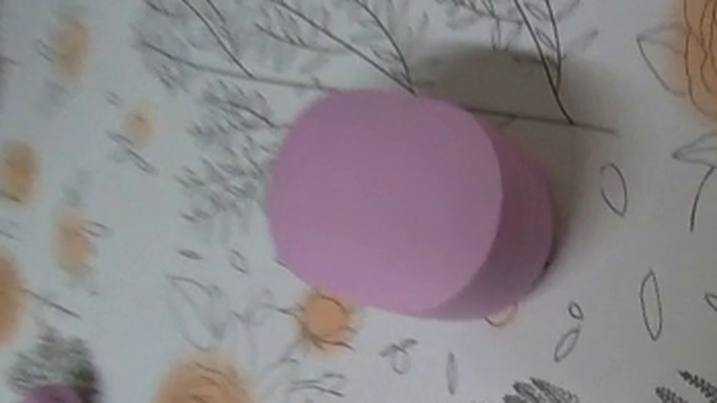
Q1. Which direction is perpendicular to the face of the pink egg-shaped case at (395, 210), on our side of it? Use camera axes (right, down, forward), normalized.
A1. x=-0.67, y=-0.22, z=-0.71

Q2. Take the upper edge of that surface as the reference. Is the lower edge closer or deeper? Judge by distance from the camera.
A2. closer

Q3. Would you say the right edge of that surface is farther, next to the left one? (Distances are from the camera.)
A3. no

